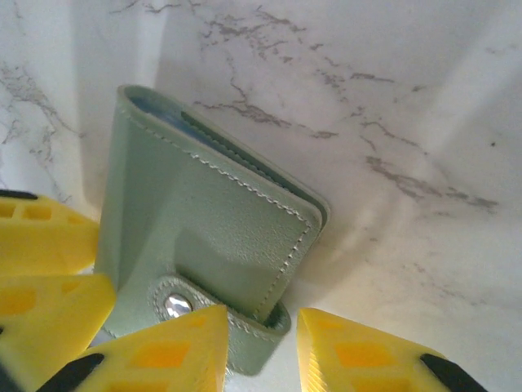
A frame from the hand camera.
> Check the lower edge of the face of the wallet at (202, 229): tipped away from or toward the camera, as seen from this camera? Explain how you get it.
Normal (right, down, forward): [-0.39, 0.30, -0.87]
Result: away
